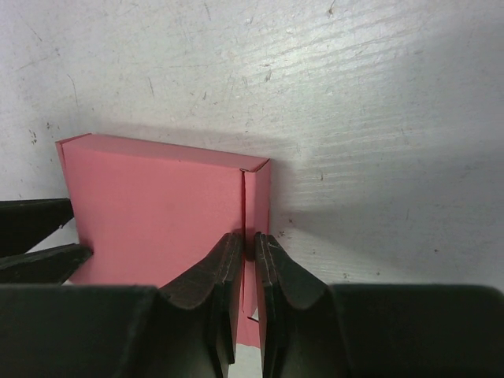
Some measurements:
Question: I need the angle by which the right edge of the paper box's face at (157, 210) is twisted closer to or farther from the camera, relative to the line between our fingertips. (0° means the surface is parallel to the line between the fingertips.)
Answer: 24 deg closer

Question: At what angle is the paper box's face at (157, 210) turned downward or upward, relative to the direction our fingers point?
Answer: 30 deg up

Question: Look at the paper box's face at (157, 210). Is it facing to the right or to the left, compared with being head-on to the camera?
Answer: Left

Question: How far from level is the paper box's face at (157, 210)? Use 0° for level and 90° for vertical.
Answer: 4 deg

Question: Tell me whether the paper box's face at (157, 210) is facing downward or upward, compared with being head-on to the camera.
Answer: Down

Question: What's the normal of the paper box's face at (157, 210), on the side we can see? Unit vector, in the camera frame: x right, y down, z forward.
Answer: x=-0.39, y=0.30, z=-0.87

